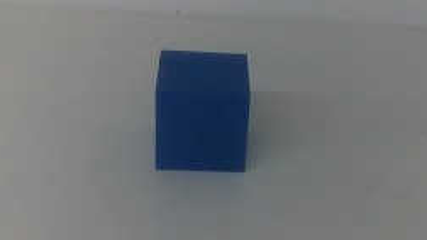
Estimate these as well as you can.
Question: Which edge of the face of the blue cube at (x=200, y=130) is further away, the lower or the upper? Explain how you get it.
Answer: Normal (right, down, forward): [-0.02, 0.56, -0.83]
Result: The lower edge.

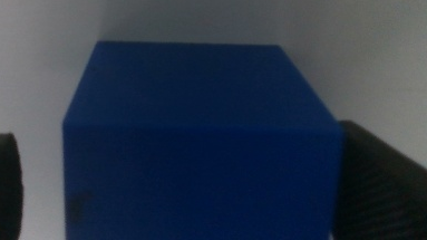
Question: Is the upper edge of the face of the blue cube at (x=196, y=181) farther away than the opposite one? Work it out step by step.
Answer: Normal (right, down, forward): [0.11, 0.34, -0.94]
Result: Nope.

